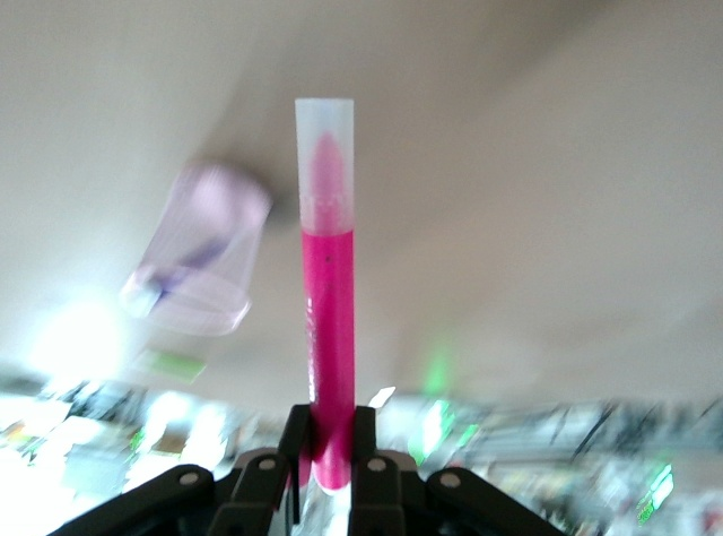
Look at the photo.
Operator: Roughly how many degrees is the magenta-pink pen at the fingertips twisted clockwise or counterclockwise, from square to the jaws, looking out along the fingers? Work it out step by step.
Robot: Ends: lower (336, 490); upper (323, 99)
Axis, upper to lower (right, down, forward): (0.01, 0.95, 0.30)
Fingers: (0.00, -0.10, 0.99)
Result: 0 deg.
